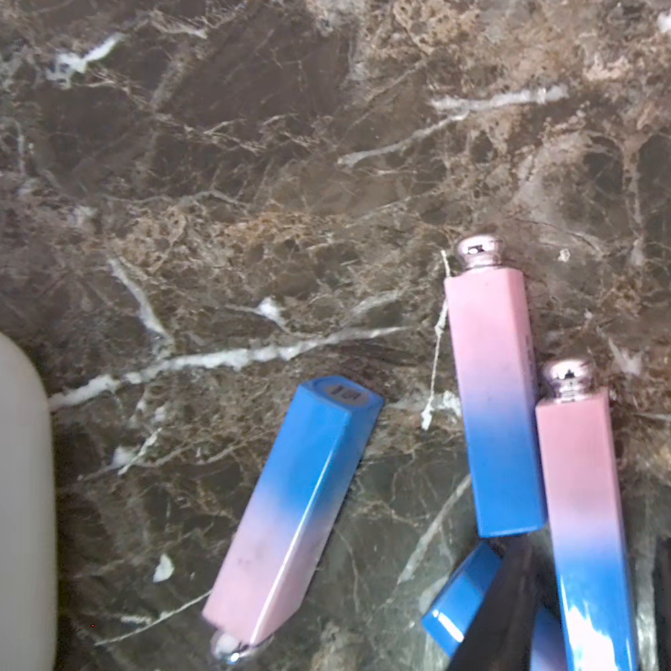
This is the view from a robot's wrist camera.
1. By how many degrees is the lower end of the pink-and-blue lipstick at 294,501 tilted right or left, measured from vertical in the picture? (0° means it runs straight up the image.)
left by 21°
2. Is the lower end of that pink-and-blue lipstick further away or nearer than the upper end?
further away
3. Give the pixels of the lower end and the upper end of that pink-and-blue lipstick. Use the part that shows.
231,664 and 343,377
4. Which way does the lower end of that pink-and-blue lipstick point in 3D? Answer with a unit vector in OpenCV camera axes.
(-0.32, 0.91, 0.26)
